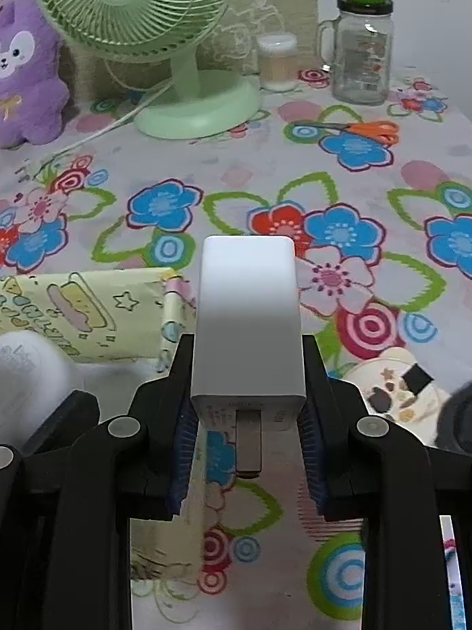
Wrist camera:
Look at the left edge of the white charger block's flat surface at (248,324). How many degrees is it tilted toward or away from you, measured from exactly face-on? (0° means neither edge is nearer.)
Away by 1°.
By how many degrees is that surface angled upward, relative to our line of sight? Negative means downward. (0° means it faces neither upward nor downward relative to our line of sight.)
25
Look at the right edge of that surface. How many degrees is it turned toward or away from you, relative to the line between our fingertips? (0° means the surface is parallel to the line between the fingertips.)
Toward by 2°.
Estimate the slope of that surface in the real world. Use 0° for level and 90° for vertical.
9°.
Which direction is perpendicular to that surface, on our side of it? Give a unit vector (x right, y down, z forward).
x=-0.04, y=-0.44, z=-0.90
